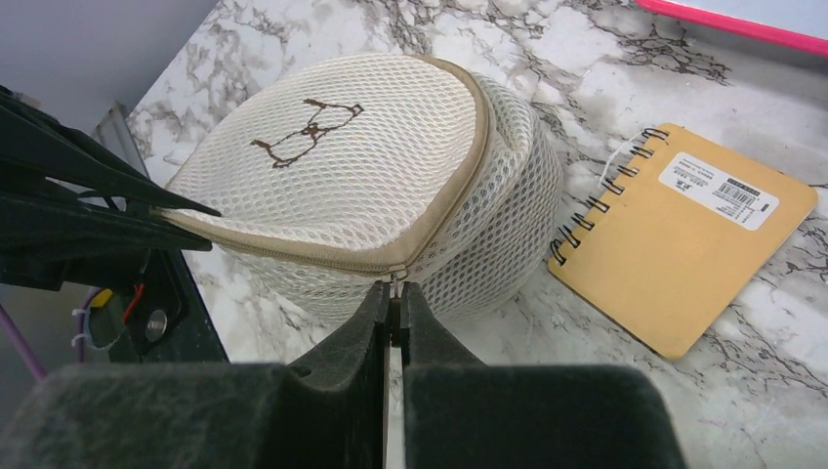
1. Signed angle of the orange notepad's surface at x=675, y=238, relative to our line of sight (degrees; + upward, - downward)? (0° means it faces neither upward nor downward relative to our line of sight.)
14
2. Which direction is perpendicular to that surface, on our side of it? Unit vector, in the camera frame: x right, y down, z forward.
x=-0.46, y=-0.25, z=-0.85
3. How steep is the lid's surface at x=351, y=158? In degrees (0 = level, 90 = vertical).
21°
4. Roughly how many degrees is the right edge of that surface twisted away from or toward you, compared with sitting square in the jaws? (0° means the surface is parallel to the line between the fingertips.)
toward by 12°
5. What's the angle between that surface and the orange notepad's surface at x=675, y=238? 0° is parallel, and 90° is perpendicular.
23°
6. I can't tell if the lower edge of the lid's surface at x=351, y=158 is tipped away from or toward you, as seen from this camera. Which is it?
toward
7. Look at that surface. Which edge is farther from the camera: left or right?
left
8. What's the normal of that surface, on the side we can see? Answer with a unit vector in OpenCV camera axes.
x=-0.20, y=-0.56, z=-0.80
